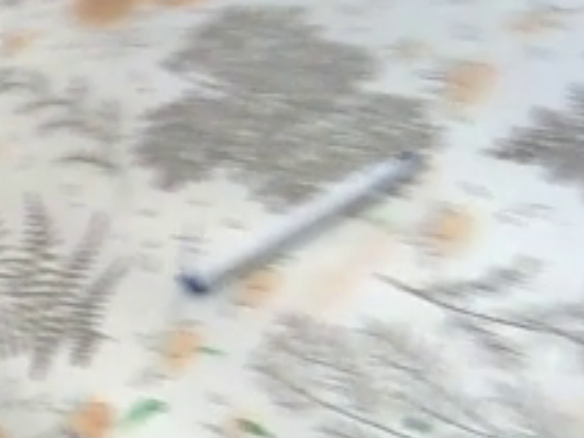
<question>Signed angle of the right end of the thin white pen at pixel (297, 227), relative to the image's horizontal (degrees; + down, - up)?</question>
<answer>-31</answer>
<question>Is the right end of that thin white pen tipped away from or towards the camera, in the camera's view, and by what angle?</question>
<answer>Towards the camera by 4 degrees.</answer>
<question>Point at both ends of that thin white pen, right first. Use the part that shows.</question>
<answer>(418, 153) and (186, 294)</answer>
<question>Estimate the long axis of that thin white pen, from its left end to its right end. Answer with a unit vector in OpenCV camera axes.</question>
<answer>(0.83, -0.55, -0.06)</answer>
